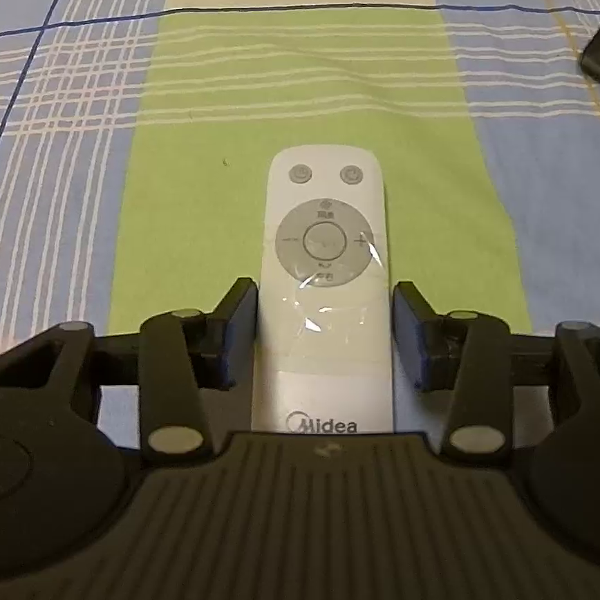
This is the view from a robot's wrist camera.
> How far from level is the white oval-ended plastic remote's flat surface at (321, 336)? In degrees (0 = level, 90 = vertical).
2 degrees
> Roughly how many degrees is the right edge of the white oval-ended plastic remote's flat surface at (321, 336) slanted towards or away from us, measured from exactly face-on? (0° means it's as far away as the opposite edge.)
2 degrees towards us
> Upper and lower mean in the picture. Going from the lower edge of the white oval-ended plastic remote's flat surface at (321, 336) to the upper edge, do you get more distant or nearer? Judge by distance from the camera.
more distant
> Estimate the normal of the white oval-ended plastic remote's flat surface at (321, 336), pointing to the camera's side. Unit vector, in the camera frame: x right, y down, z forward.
(-0.06, -0.31, -0.95)
